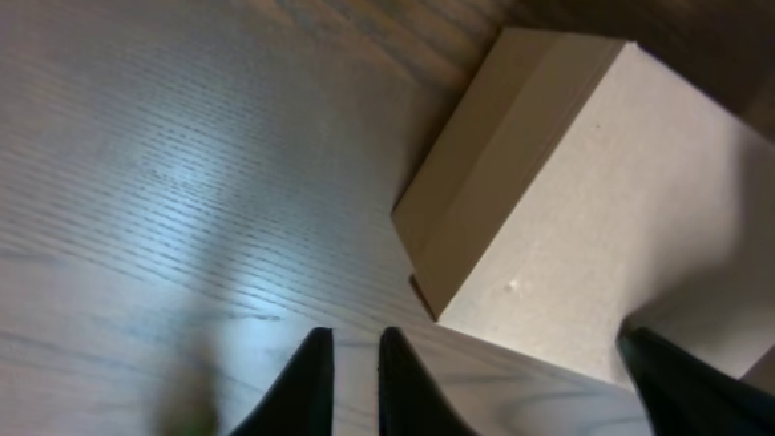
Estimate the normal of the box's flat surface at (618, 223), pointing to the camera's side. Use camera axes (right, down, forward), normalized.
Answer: x=0.22, y=0.42, z=-0.88
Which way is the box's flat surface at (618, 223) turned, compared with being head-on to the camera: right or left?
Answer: Right
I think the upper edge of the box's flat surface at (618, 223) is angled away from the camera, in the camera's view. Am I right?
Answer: Nope
